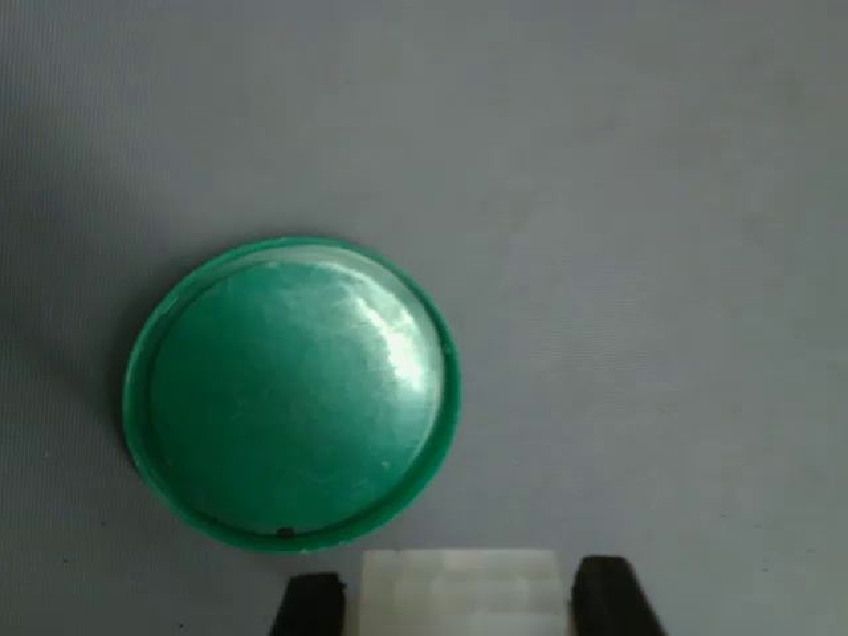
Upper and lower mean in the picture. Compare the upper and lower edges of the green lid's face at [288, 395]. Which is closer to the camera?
the upper edge

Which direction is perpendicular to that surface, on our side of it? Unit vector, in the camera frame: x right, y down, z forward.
x=0.22, y=0.21, z=-0.95

